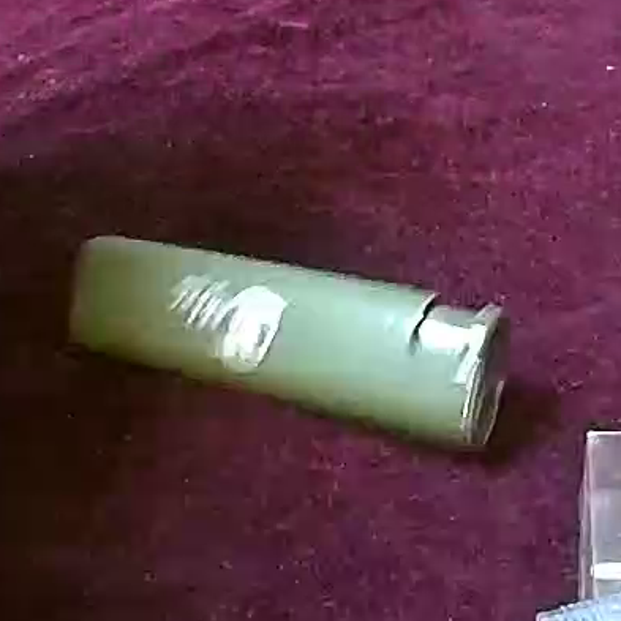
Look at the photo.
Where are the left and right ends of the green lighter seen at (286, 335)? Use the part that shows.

(71, 282) and (502, 392)

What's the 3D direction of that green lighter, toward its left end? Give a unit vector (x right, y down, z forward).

(-0.85, -0.21, 0.48)

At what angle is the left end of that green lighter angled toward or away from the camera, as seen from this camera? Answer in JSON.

{"direction": "away", "degrees": 31}

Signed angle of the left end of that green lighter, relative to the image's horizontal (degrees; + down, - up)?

-14

